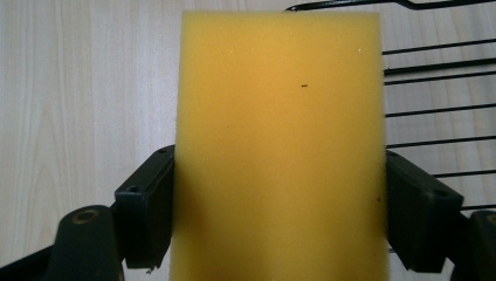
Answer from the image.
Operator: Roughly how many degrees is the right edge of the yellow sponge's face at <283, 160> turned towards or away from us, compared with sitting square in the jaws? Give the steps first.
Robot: Normal (right, down, forward): [0.00, -0.08, -1.00]
Line between the fingertips: [1.00, 0.01, 0.01]
Result: Towards us by 1°
